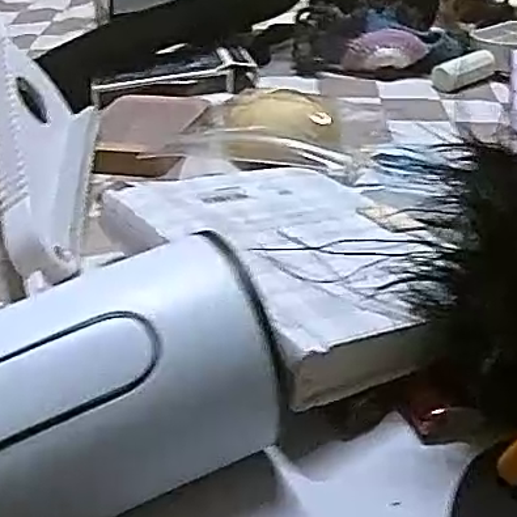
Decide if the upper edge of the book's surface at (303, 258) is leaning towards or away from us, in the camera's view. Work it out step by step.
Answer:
Normal (right, down, forward): x=0.07, y=-0.91, z=-0.41
Result: away from us
